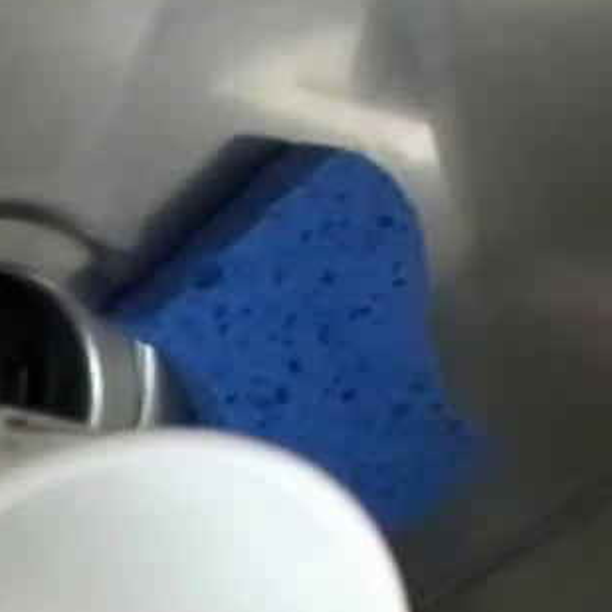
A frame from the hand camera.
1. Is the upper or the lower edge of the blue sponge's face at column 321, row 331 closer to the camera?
the upper edge
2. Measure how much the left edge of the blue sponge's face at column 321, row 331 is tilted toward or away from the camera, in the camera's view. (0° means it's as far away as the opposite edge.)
39 degrees toward the camera
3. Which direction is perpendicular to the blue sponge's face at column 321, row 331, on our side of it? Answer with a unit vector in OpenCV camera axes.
x=0.61, y=0.22, z=-0.76
